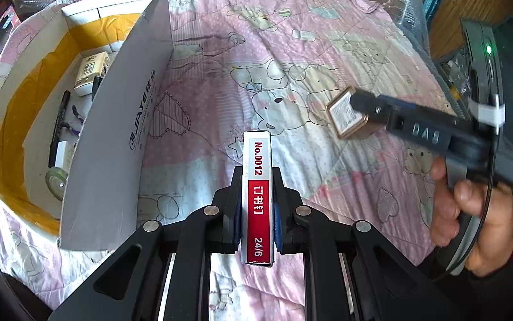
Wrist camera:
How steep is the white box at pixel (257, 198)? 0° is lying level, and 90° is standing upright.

1 degree

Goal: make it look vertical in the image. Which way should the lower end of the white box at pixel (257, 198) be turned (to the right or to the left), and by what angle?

turn it 1 degree left

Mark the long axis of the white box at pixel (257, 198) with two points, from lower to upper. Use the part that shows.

(258, 265) and (256, 131)

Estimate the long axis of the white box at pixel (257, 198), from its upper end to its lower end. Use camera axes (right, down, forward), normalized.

(0.01, 0.95, -0.31)

